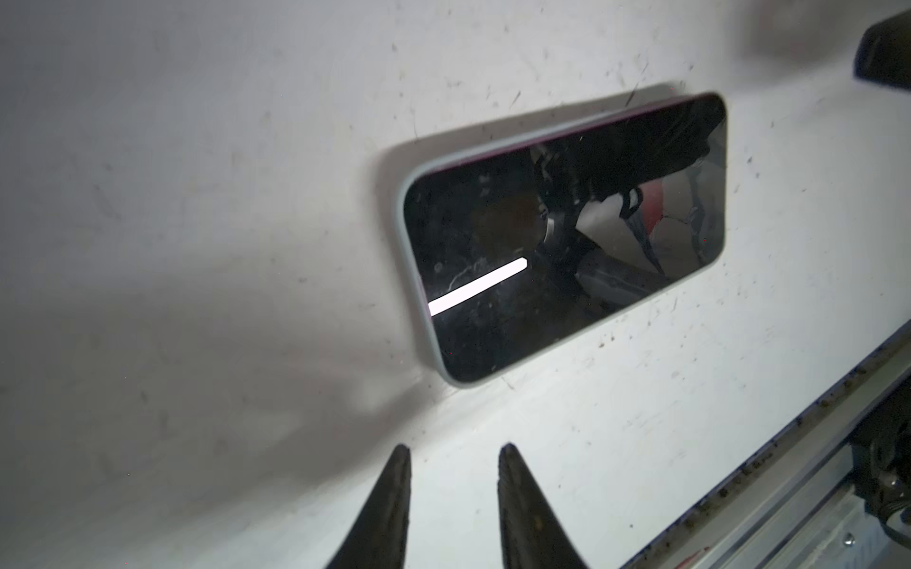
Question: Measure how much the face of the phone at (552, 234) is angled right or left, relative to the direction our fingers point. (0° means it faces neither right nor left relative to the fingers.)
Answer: Right by 19 degrees

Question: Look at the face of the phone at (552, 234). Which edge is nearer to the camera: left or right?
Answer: Left

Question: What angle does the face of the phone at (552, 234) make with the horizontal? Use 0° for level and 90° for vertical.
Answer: 2 degrees

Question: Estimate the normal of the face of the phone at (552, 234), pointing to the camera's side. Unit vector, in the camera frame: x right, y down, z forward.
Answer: (0.34, 0.19, -0.92)

